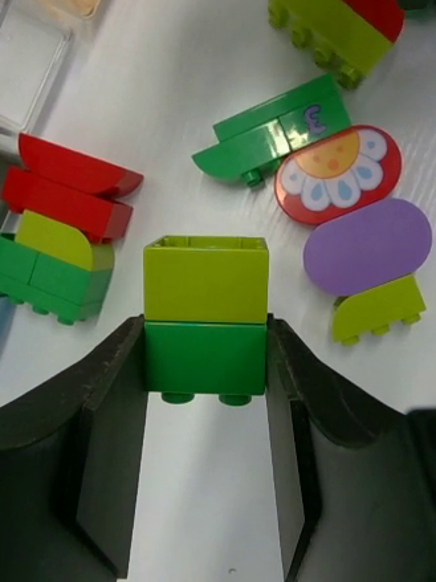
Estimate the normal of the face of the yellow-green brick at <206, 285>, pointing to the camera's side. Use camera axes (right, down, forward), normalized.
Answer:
(-0.06, 0.19, -0.98)
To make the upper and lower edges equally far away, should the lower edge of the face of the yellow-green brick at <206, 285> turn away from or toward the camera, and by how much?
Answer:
turn it toward the camera by 10 deg
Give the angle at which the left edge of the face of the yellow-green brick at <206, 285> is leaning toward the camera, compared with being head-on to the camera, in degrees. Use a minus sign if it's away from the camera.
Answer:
-5
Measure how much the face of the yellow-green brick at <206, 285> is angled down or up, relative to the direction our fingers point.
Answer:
up by 42 deg
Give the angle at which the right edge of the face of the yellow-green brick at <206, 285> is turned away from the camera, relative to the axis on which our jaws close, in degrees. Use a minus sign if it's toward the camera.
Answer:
-2
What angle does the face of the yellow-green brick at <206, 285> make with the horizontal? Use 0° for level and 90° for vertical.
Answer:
9 deg
